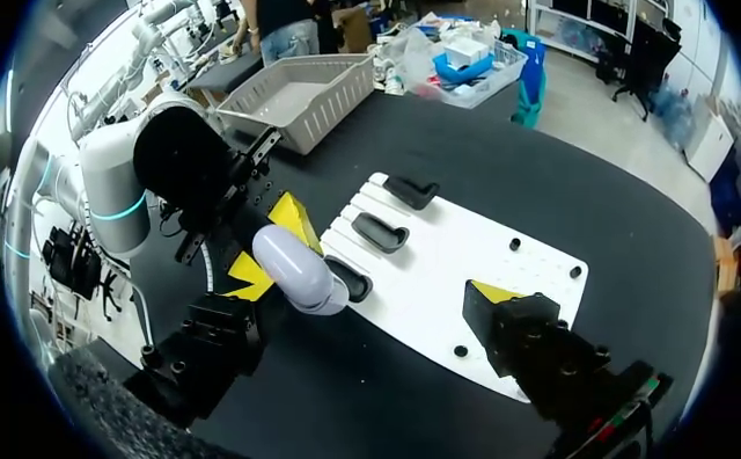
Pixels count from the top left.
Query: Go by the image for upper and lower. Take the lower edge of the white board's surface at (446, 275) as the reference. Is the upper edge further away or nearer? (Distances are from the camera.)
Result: Further away
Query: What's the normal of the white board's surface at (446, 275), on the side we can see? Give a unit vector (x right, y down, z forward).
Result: [-0.25, -0.46, -0.85]
